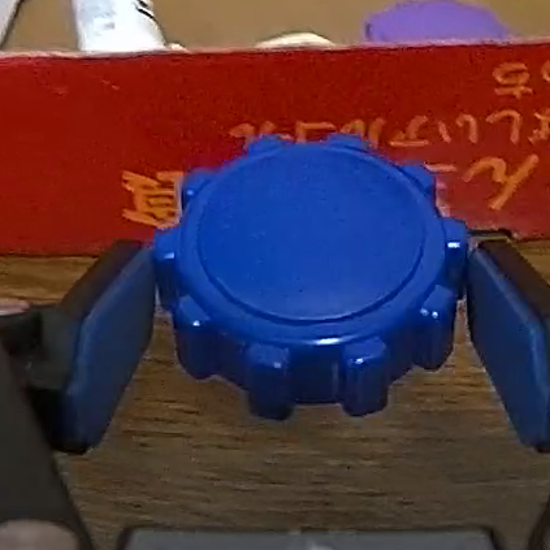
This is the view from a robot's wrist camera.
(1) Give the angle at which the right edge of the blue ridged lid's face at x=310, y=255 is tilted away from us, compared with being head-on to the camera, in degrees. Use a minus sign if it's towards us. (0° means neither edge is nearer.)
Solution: -4
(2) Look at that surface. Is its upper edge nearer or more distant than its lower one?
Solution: More distant
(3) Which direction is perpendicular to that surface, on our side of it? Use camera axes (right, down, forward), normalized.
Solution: [-0.08, -0.63, -0.77]
